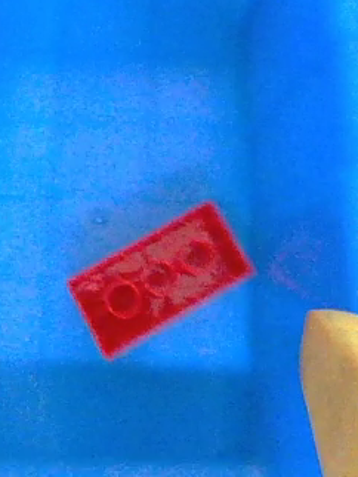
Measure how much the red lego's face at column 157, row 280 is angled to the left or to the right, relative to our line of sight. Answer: 5° to the right
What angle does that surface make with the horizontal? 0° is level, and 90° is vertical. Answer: 3°
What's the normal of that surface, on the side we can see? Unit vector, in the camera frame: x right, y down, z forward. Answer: x=0.12, y=-0.15, z=-0.98
